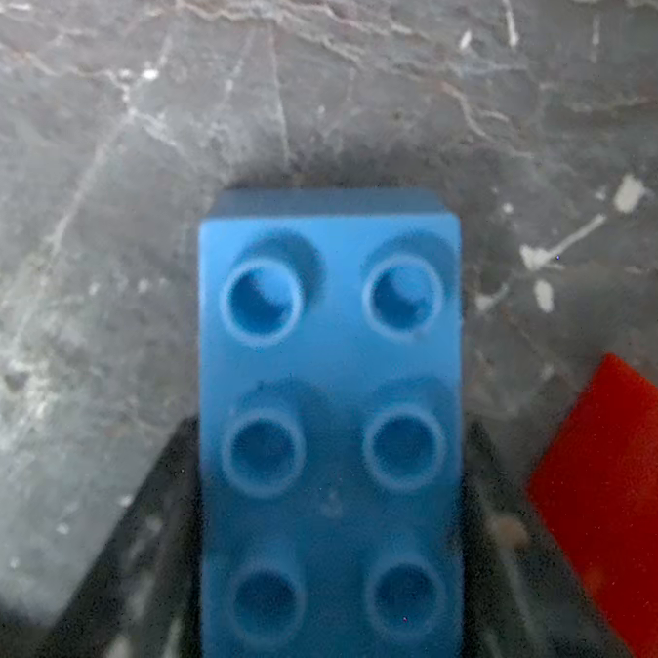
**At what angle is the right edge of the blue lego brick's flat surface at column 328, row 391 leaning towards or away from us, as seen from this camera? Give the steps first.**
Normal (right, down, forward): x=0.10, y=0.31, z=-0.94
Result: Away by 6°

